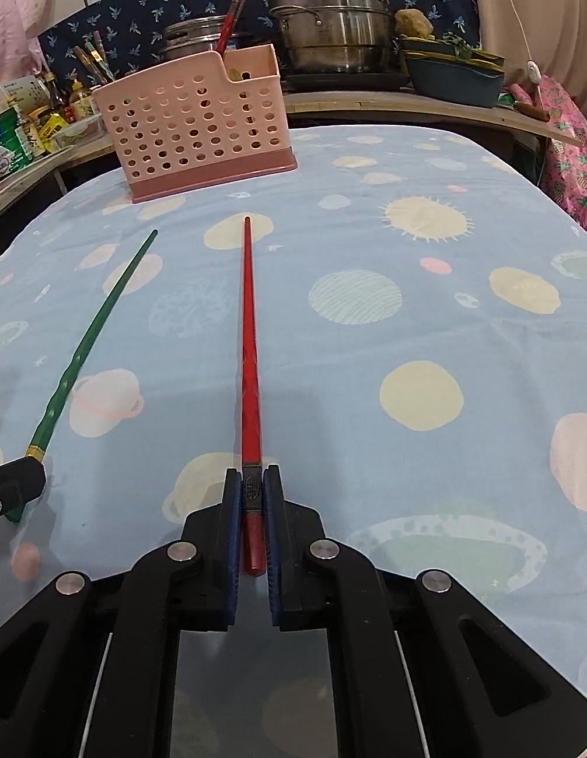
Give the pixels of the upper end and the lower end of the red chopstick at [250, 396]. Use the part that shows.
[246, 217] and [254, 575]

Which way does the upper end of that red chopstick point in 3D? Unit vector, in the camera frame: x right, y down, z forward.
(-0.09, -0.76, 0.65)

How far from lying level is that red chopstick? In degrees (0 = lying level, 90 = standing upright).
1°

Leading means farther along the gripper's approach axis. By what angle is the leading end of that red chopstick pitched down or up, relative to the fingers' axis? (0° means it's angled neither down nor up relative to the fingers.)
36° up

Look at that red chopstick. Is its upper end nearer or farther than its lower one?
Farther

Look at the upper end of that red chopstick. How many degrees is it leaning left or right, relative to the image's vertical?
1° left

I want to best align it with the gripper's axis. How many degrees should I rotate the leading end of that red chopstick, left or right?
Turn it 2° right

